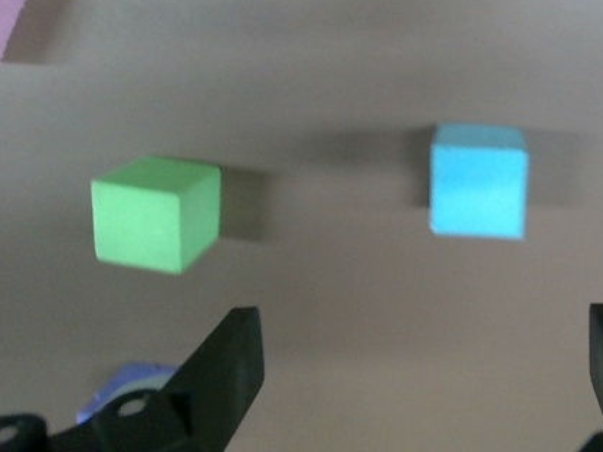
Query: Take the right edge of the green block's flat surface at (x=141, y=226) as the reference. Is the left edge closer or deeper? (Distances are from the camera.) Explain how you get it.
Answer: Normal (right, down, forward): [-0.30, 0.43, -0.85]
Result: Deeper.
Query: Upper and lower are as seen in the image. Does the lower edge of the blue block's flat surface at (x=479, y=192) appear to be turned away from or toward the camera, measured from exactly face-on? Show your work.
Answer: Normal (right, down, forward): [-0.30, 0.40, -0.87]
Result: Away from the camera.
